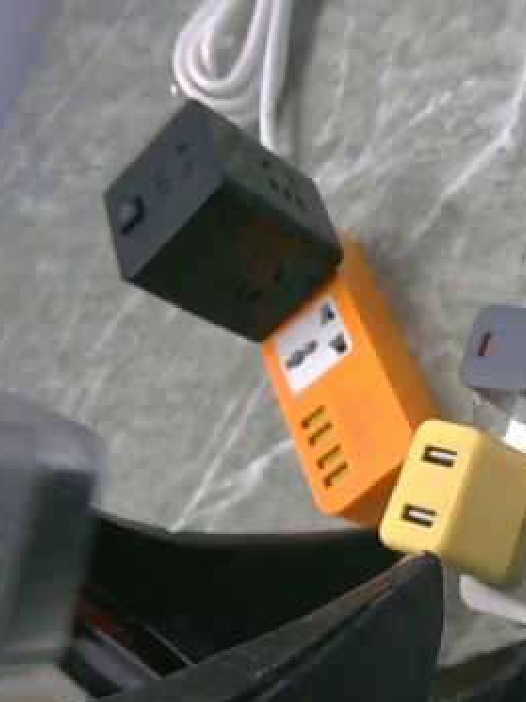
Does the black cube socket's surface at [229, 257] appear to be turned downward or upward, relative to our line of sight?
Downward
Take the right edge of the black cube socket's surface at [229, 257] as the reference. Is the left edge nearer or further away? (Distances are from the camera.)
Nearer
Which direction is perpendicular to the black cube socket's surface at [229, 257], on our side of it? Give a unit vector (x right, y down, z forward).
[0.19, 0.65, -0.74]
